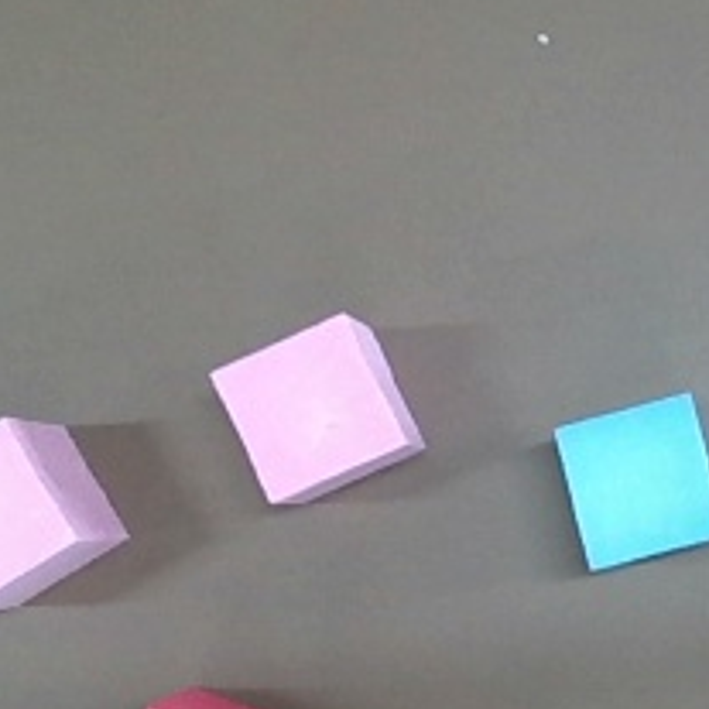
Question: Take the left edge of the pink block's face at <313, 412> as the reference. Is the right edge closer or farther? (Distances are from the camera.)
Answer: closer

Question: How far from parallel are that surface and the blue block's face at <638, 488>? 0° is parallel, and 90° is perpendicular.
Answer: 3°

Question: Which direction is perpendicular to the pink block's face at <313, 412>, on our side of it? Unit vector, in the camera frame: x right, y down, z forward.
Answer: x=-0.23, y=-0.06, z=-0.97

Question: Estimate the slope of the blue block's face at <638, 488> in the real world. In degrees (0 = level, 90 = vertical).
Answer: 2°

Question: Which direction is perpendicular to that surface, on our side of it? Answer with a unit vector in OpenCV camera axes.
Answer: x=-0.24, y=-0.12, z=-0.96

